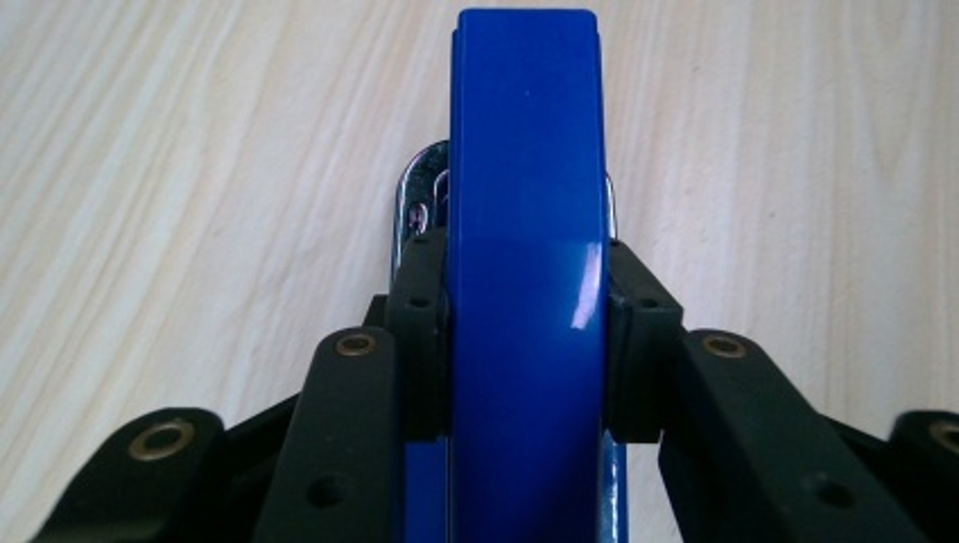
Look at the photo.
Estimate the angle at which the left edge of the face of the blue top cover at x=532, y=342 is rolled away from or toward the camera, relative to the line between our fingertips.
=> 1° away from the camera
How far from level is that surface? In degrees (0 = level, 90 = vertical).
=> 17°
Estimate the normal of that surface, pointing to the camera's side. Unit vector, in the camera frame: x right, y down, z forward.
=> (-0.01, -0.02, -1.00)
